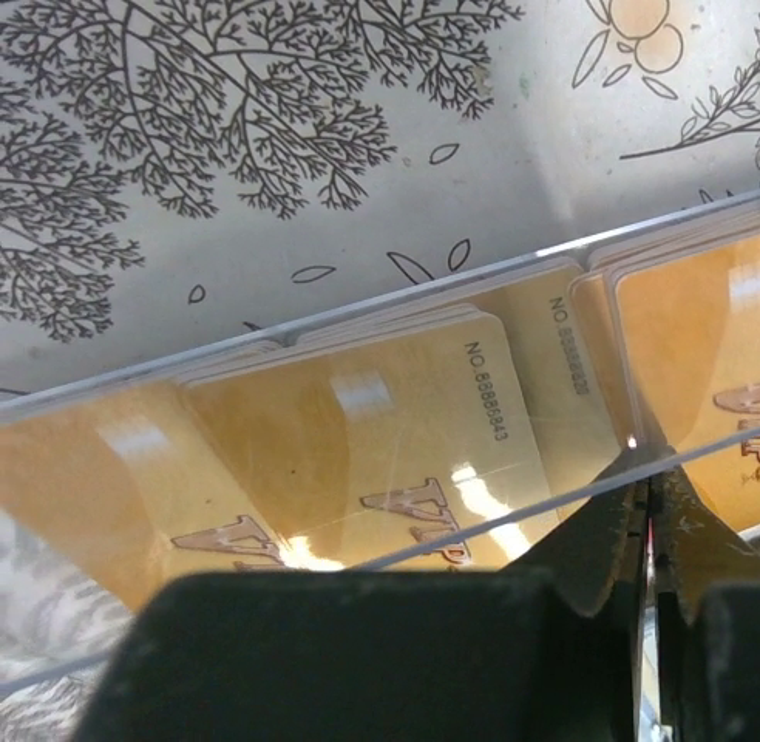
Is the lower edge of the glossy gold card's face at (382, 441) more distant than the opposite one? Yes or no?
yes
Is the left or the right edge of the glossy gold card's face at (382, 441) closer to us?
the right edge
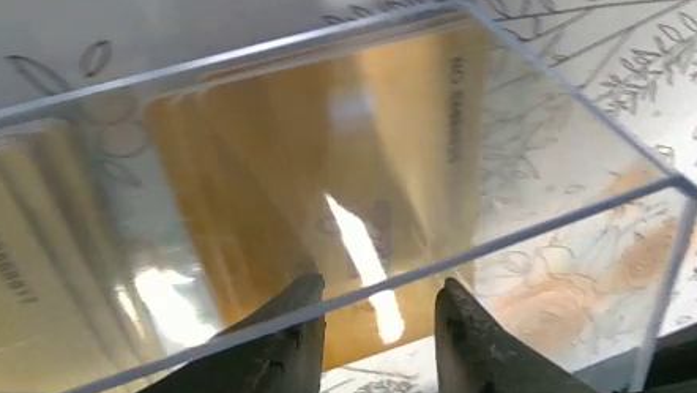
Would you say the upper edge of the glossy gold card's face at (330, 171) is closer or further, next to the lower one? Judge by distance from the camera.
closer
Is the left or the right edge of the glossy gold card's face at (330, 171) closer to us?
the left edge
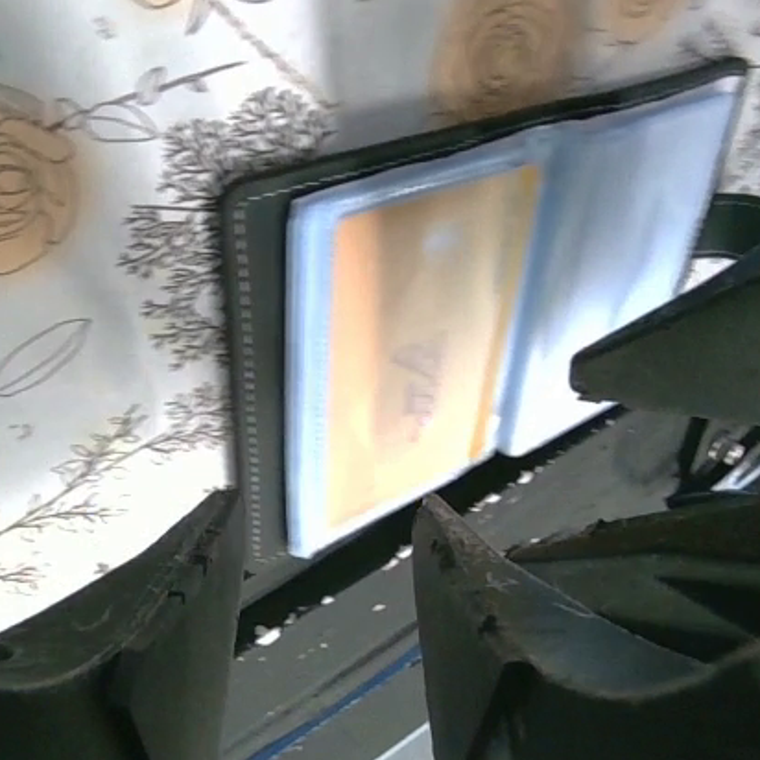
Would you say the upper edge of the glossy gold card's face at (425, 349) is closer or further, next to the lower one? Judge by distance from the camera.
closer
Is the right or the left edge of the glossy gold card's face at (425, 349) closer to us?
the left edge
